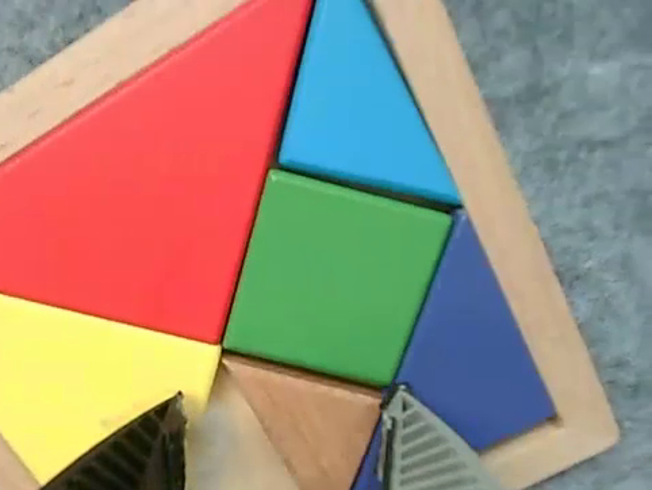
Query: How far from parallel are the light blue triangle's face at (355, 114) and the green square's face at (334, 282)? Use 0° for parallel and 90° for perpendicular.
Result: 2 deg
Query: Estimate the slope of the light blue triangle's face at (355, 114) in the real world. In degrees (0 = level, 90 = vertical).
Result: 2 deg
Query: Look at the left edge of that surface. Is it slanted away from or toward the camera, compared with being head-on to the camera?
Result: toward the camera
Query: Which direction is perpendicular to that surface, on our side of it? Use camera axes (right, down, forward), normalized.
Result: x=0.19, y=0.19, z=-0.96
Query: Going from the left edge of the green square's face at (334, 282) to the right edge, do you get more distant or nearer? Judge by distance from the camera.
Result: more distant
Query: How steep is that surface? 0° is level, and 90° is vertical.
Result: 1 deg
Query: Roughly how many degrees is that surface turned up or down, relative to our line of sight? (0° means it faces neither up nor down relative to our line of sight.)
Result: down by 16 deg
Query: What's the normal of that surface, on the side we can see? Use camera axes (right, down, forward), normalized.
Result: x=0.16, y=0.21, z=-0.96
